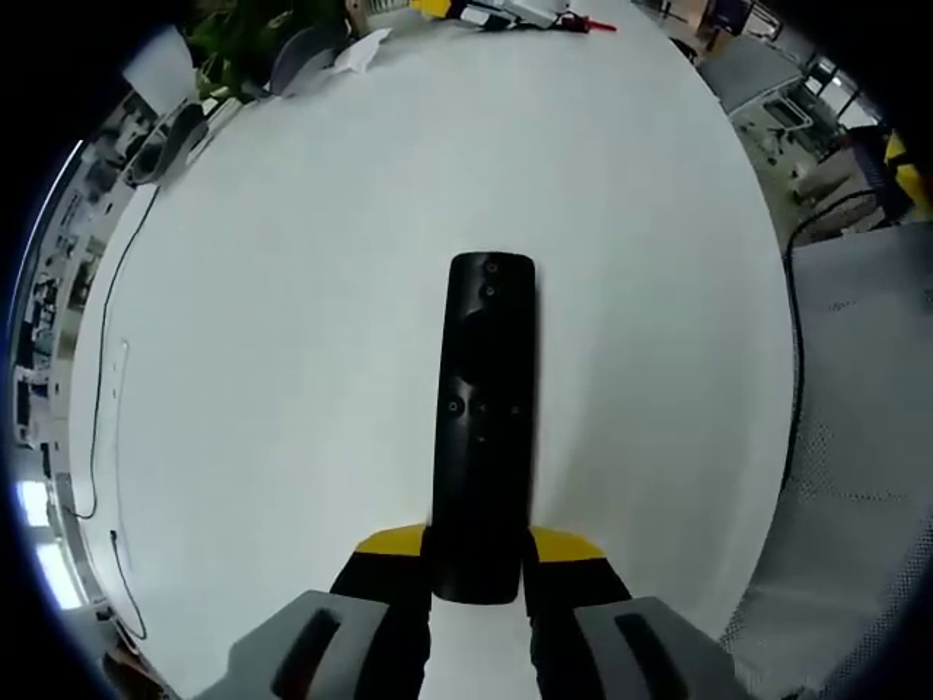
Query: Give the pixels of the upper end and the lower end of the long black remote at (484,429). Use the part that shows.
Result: (495,252) and (473,603)
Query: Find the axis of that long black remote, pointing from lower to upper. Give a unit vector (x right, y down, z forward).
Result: [0.07, -0.97, 0.22]
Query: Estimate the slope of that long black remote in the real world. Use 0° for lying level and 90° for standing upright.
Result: 0 degrees
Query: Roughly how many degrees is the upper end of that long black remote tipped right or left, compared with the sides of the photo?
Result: 4 degrees right
